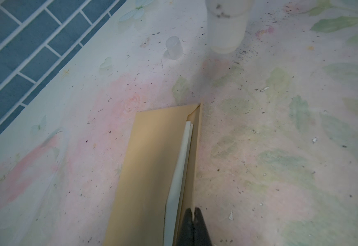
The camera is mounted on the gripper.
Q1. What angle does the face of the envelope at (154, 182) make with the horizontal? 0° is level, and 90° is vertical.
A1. 4°

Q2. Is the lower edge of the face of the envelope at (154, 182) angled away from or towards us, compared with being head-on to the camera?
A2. towards

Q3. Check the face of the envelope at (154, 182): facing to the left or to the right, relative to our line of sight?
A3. left

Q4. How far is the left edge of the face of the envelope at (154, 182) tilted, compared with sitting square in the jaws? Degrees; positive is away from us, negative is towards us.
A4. 21

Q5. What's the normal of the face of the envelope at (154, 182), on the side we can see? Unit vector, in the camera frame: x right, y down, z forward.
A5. (-0.43, -0.45, -0.78)

